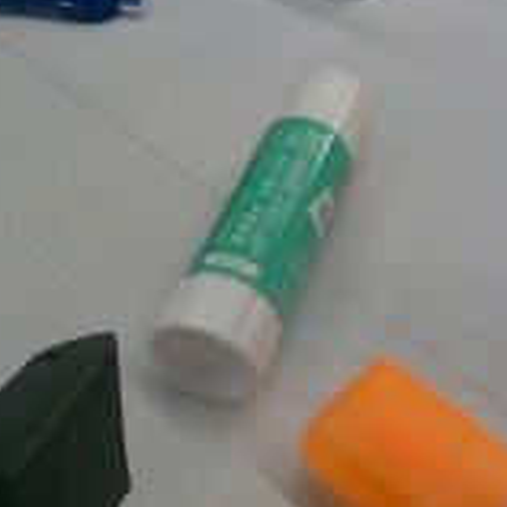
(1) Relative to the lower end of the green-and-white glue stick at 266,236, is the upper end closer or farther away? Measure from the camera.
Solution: Farther away
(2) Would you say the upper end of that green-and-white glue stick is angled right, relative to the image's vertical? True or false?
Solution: True
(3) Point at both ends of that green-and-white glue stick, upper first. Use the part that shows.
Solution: 345,72 and 191,393
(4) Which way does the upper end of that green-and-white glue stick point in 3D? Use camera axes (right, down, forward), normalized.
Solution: x=0.34, y=-0.70, z=0.63
